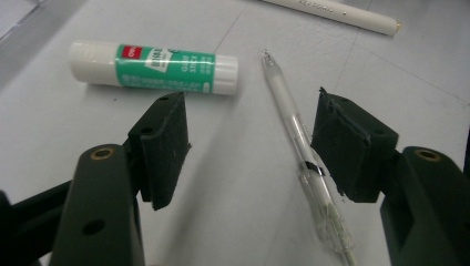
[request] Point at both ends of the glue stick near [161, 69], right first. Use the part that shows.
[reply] [237, 77] and [69, 60]
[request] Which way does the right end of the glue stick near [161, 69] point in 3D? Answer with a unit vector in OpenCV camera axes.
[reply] x=0.99, y=0.08, z=0.11
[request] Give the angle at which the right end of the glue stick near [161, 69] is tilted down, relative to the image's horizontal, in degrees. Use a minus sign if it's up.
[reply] 6
